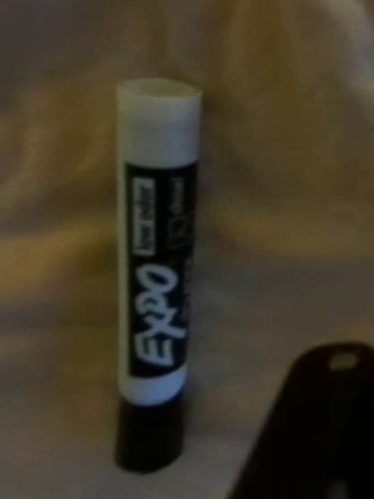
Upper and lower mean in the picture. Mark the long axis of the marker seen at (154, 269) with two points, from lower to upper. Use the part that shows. (149, 472) and (158, 78)
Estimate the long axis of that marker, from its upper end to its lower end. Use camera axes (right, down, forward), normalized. x=-0.01, y=0.87, z=0.49
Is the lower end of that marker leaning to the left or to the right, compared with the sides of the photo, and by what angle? 1 degree to the left
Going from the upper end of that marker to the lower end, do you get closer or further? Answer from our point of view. further
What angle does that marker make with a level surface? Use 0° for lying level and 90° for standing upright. 2 degrees
